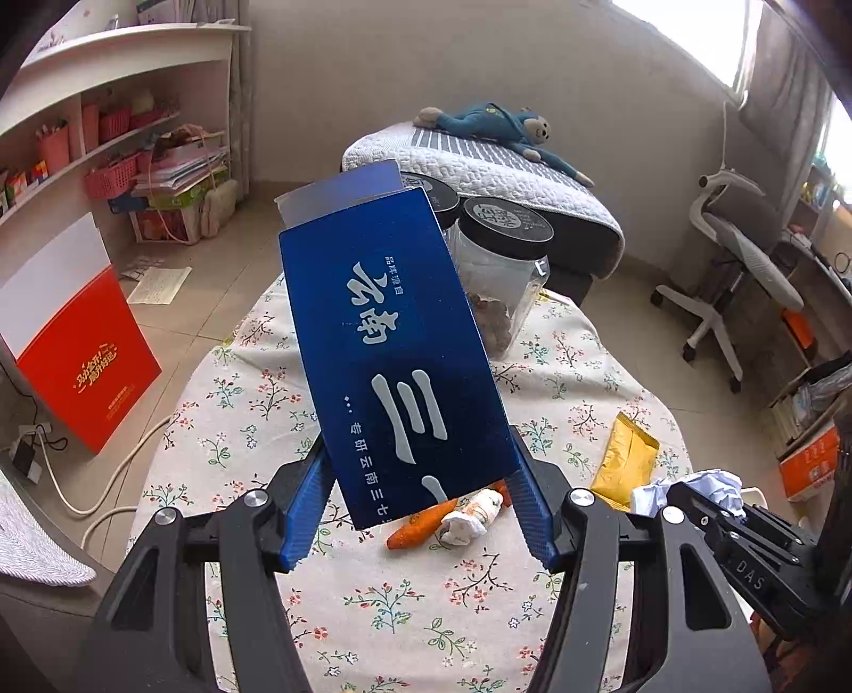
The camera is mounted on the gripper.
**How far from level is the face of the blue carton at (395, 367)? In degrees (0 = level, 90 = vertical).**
36 deg

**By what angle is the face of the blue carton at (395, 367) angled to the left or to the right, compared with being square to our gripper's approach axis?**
1 deg left

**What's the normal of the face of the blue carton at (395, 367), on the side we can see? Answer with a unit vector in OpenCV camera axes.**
(0.01, -0.14, -0.99)

